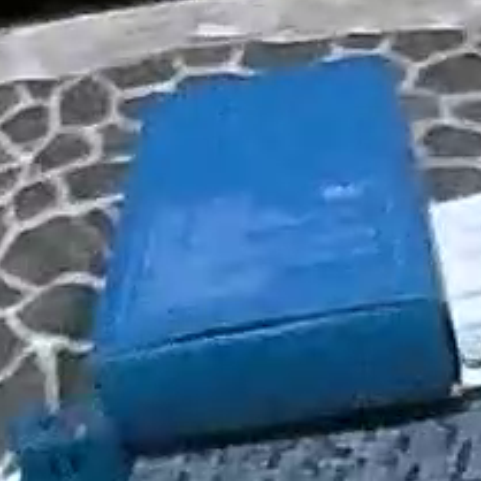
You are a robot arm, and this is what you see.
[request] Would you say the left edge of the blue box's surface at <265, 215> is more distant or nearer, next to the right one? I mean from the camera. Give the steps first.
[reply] Normal (right, down, forward): x=-0.19, y=-0.88, z=-0.43
Result: more distant
